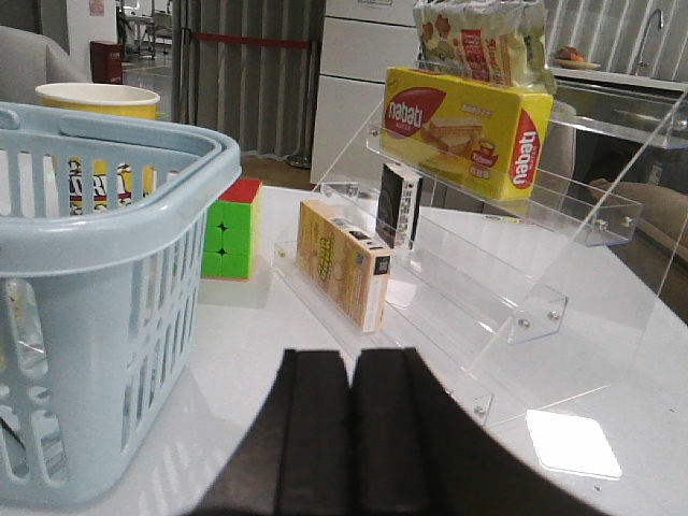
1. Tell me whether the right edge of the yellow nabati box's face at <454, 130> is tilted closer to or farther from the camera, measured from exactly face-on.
closer
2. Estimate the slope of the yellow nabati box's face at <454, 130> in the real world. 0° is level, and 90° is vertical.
89°
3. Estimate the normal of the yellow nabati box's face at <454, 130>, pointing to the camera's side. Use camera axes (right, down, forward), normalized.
(-0.87, 0.14, -0.48)
